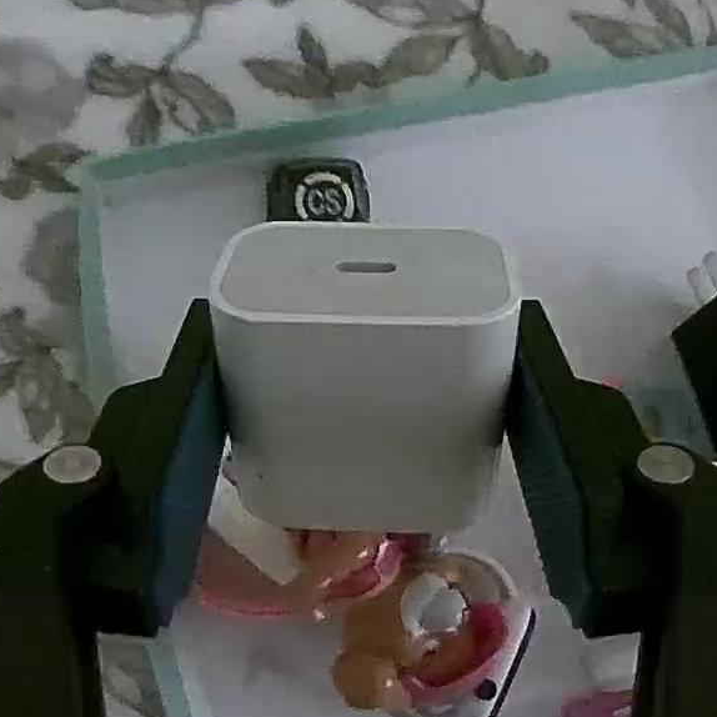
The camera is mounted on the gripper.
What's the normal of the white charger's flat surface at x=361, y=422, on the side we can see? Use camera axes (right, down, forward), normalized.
(-0.07, 0.70, -0.71)
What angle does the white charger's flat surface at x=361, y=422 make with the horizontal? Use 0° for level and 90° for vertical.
59°.
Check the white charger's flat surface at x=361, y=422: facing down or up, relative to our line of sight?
Down.
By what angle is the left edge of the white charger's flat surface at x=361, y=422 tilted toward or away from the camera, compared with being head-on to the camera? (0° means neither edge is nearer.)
6° away.
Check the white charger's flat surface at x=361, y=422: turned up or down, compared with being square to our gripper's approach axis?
Down.
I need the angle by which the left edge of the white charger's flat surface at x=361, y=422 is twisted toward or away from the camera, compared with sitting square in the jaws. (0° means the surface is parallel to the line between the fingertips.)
4° away.
